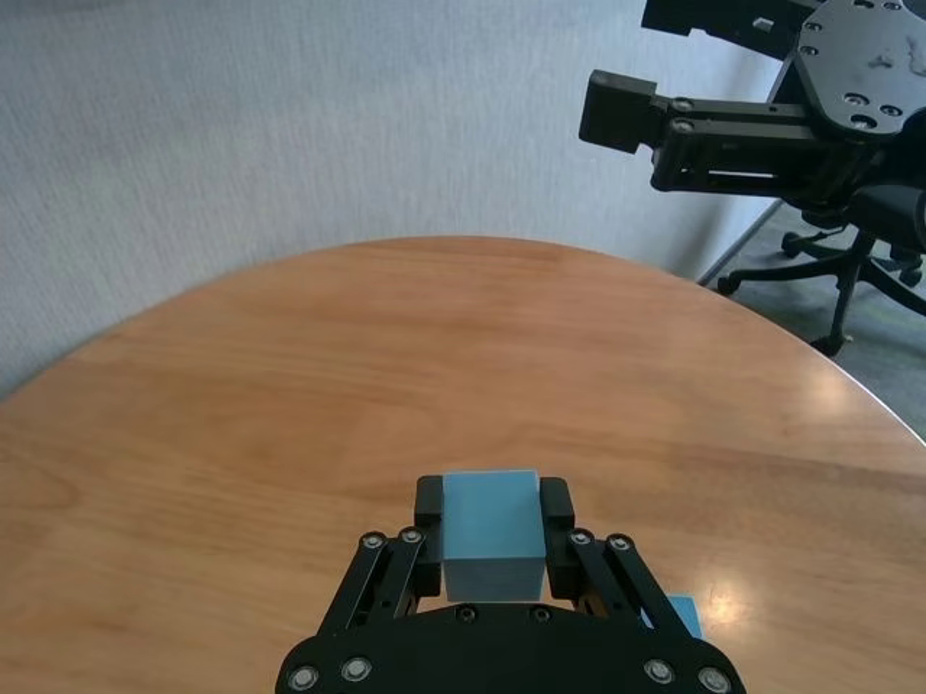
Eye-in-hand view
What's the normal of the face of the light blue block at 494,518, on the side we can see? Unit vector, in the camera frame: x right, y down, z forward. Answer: x=-0.04, y=-0.77, z=-0.64
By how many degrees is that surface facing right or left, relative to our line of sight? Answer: 0 degrees
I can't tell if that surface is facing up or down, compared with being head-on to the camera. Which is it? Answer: Up
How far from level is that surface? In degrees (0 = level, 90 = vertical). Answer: 1 degree
